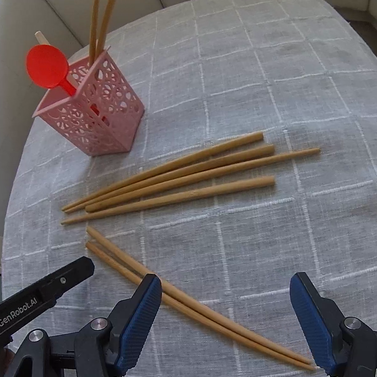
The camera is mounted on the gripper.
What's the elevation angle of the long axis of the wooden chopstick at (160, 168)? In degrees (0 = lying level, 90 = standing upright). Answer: 0°
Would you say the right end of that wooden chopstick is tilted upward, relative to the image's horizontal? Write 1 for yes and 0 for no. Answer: 1
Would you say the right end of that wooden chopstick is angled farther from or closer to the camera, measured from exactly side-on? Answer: closer
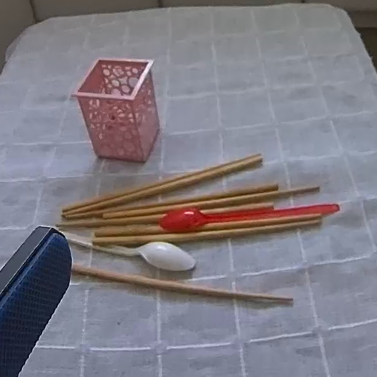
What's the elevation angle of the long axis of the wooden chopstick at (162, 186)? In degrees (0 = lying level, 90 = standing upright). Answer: 0°
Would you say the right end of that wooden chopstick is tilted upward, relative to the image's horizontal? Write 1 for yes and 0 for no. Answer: 1
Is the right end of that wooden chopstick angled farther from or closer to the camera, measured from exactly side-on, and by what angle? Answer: 2° farther
